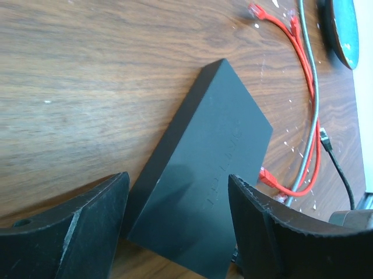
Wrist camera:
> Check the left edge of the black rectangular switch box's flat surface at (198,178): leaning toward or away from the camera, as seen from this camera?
toward the camera
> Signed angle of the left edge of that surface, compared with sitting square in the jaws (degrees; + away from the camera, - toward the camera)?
-39
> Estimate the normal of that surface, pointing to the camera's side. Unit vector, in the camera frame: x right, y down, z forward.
[0.63, -0.07, -0.77]
